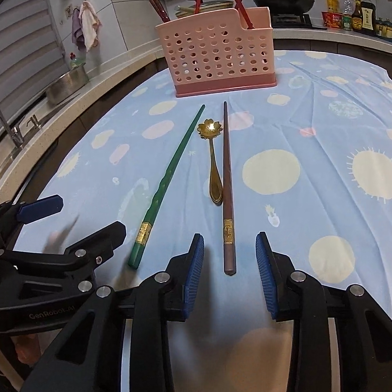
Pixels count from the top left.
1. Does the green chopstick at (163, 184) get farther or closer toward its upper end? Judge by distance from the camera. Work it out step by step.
Ends: upper (204, 104); lower (131, 268)
Axis, lower to upper (right, down, forward): [0.24, -0.78, 0.57]
Result: farther
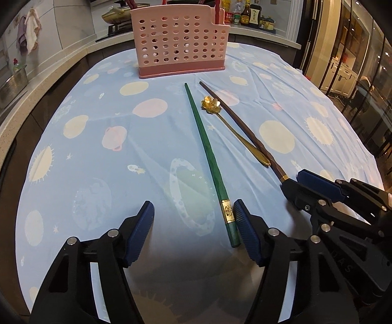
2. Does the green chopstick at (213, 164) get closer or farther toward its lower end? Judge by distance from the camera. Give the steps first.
Ends: lower (237, 247); upper (185, 83)
Axis, upper to lower (right, down, forward): [0.20, 0.81, -0.55]
Result: closer
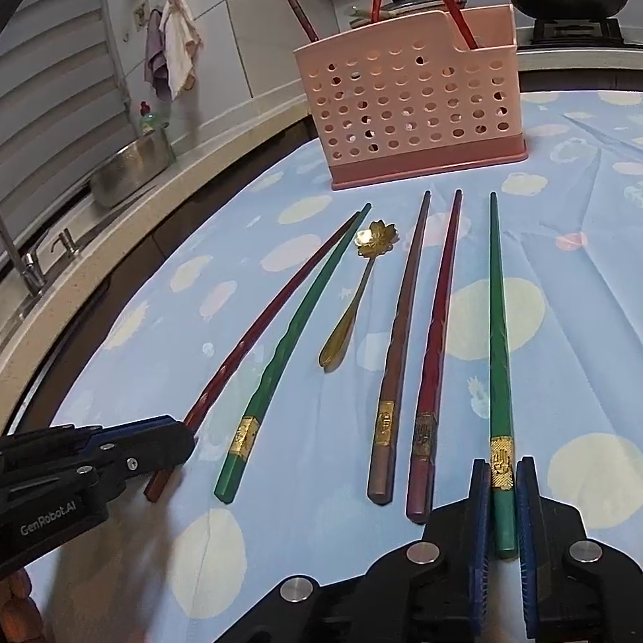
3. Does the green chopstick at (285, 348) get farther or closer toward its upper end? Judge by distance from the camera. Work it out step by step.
Ends: upper (370, 204); lower (221, 501)
Axis, lower to upper (right, down, forward): [0.33, -0.66, 0.67]
Result: farther
